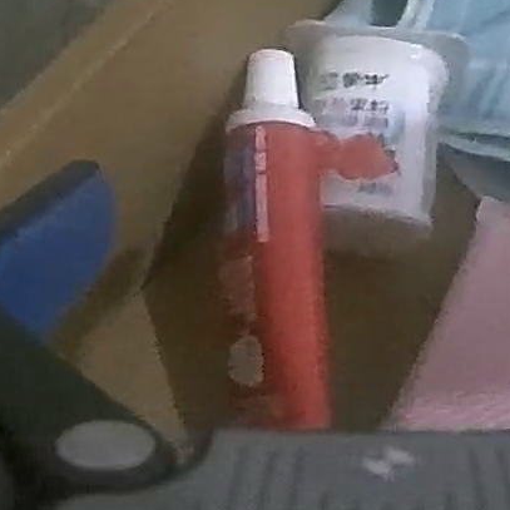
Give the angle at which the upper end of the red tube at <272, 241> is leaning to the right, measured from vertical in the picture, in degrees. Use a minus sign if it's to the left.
-1
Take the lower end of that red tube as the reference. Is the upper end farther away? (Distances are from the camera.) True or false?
true
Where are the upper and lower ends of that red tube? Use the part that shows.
<271, 50> and <277, 430>
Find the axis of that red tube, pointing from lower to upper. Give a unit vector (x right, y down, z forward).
x=0.00, y=-0.99, z=0.17
